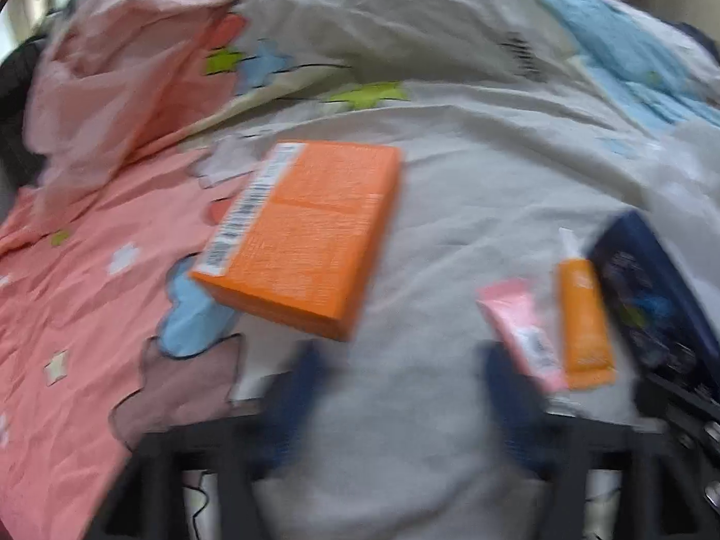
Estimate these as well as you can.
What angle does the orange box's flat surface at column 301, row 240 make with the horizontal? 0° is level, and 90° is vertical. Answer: 2 deg
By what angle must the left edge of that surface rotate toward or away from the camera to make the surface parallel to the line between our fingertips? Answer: Turn it toward the camera by 2 deg
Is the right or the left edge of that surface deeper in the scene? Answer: Left
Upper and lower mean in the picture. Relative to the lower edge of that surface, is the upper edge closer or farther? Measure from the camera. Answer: Farther
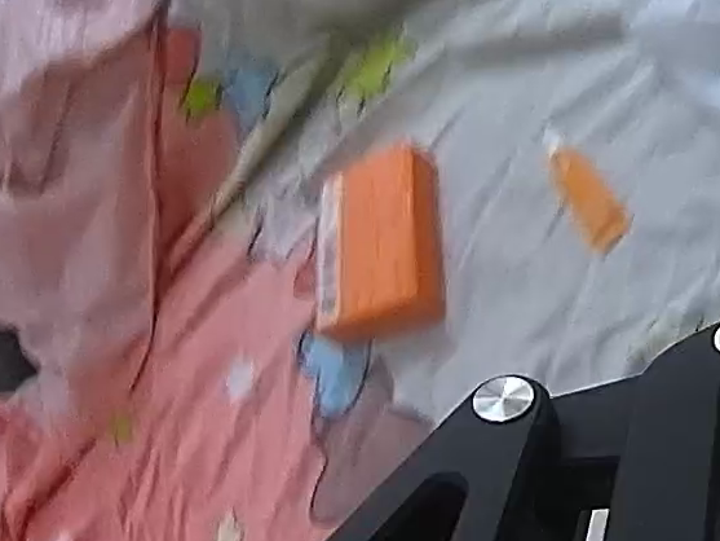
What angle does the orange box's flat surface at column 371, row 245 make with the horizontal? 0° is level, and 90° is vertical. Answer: 3 deg
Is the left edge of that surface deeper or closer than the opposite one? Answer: Deeper
